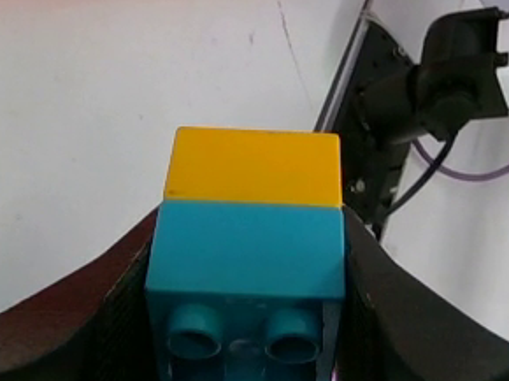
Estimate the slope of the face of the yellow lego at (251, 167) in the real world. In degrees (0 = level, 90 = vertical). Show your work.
Normal (right, down, forward): x=0.01, y=-0.66, z=-0.75
Up: x=0.67, y=-0.20, z=-0.72
Result: 48 deg.

